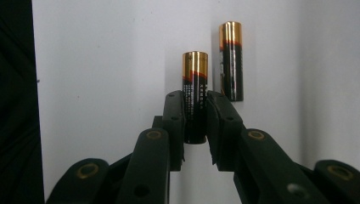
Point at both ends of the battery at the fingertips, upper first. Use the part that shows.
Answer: (194, 51) and (194, 143)
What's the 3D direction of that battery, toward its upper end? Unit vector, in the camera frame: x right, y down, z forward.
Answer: [0.00, -1.00, -0.02]
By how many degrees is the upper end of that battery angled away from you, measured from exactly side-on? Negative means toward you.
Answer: 0
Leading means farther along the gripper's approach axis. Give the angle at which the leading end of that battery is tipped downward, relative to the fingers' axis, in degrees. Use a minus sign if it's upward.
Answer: -73
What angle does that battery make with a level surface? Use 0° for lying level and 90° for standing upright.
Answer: 0°
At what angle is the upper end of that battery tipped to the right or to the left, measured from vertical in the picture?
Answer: 0°
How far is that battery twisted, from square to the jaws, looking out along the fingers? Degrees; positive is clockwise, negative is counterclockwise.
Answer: -1
